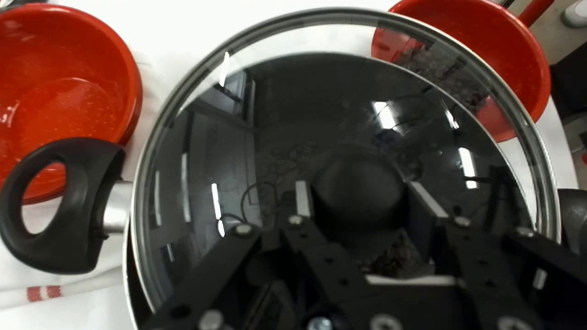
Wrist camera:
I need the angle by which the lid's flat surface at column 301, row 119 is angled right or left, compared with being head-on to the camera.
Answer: Right by 1 deg
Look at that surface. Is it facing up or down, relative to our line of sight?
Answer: Up
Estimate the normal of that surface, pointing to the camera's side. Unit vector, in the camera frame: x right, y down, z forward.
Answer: x=-0.01, y=-0.21, z=-0.98
